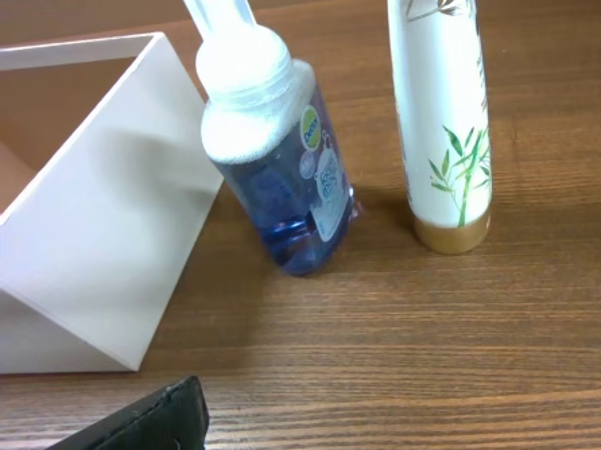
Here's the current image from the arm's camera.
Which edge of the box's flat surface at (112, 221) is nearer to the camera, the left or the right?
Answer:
Left
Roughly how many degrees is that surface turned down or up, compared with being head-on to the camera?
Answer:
Up by 4°
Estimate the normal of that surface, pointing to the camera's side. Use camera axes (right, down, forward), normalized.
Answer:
x=0.94, y=-0.04, z=-0.35
